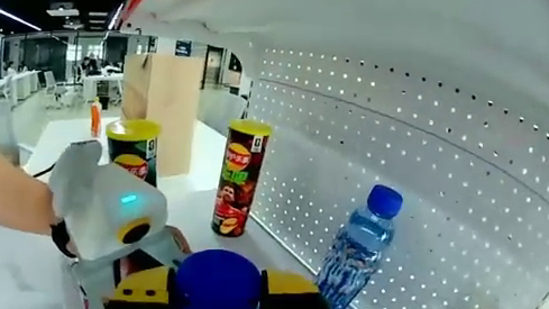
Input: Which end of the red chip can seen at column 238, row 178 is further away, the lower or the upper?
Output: the lower end
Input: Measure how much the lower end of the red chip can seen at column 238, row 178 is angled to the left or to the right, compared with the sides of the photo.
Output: 12 degrees to the left
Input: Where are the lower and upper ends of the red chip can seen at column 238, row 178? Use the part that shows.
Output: column 225, row 236 and column 250, row 120
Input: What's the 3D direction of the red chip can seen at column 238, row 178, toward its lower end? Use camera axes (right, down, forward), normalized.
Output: (-0.24, 0.92, 0.30)
